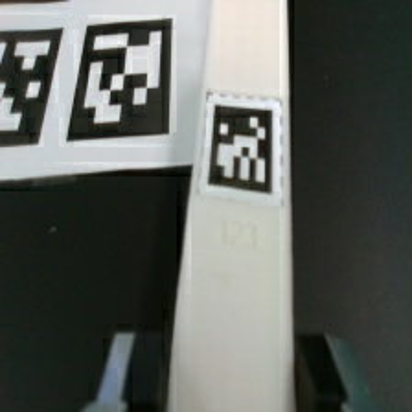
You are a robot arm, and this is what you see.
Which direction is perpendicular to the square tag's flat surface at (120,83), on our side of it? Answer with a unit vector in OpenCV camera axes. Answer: [-0.04, -0.56, -0.83]
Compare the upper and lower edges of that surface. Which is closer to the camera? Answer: The lower edge
